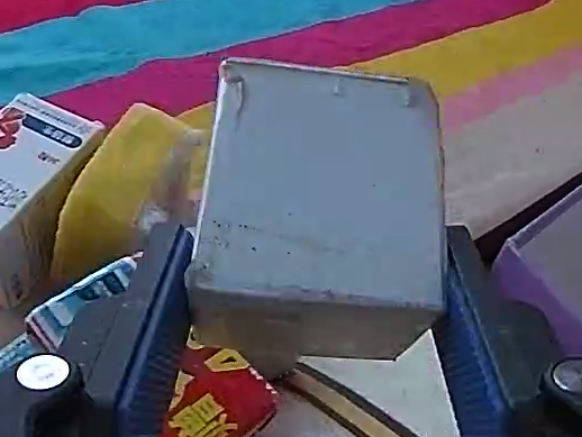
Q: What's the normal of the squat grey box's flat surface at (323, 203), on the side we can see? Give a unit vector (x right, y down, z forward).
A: [0.06, -0.37, -0.93]
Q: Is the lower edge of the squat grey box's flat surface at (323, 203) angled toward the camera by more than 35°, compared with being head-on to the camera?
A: no
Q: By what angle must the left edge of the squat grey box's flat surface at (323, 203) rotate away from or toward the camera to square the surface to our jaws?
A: turn it 4° away from the camera
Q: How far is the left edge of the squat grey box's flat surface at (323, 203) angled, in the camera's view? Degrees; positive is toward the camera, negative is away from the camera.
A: 6
